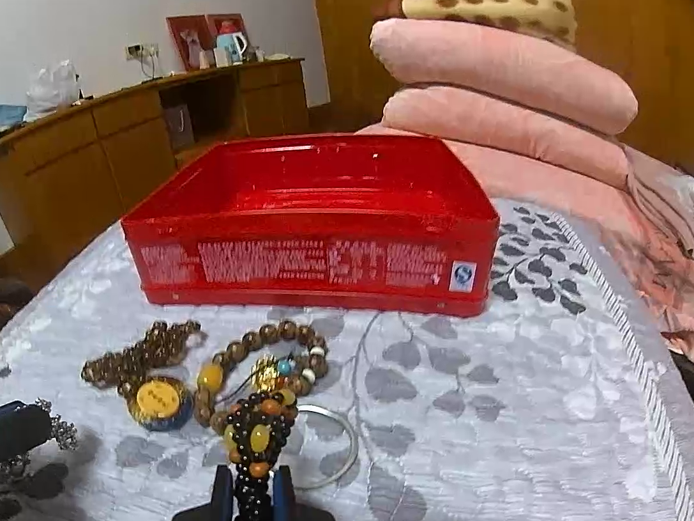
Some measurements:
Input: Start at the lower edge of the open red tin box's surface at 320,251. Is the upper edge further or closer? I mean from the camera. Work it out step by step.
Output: Normal (right, down, forward): [-0.06, 0.48, -0.87]
Result: closer
